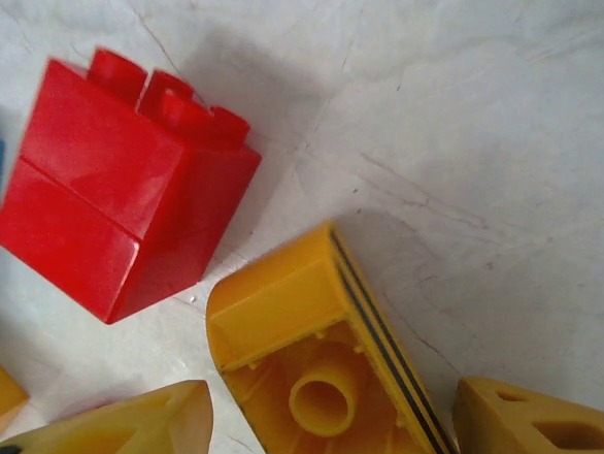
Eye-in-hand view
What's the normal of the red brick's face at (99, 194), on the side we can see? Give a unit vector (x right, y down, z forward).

x=-0.29, y=0.12, z=-0.95

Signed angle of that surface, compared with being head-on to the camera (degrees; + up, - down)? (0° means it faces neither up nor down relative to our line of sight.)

-5

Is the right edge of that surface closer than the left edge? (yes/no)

Yes.

